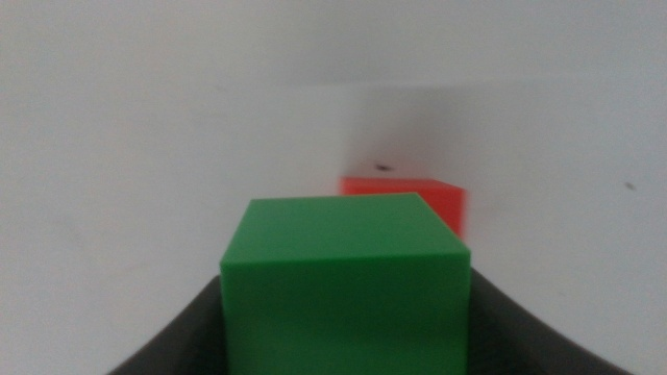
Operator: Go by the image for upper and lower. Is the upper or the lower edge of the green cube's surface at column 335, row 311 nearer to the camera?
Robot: upper
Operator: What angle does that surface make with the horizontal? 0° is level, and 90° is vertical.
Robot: 10 degrees
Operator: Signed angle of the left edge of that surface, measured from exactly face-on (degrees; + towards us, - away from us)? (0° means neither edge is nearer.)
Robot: 1
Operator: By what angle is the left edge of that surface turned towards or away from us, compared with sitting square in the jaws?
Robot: 0 degrees
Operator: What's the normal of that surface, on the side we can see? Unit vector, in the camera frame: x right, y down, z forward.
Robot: (0.00, 0.25, -0.97)
